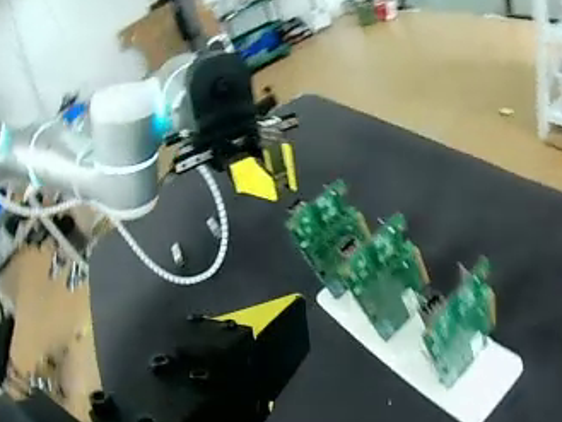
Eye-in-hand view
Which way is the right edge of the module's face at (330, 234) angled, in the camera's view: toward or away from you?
away
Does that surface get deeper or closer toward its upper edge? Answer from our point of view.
closer
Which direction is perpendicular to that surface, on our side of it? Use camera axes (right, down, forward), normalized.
(0.46, 0.38, -0.80)
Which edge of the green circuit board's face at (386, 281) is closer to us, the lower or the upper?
upper
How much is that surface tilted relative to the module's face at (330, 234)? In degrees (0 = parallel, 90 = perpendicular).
3 degrees
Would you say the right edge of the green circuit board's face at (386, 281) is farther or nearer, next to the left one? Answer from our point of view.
farther
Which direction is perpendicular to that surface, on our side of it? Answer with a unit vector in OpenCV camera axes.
(0.42, 0.41, -0.81)
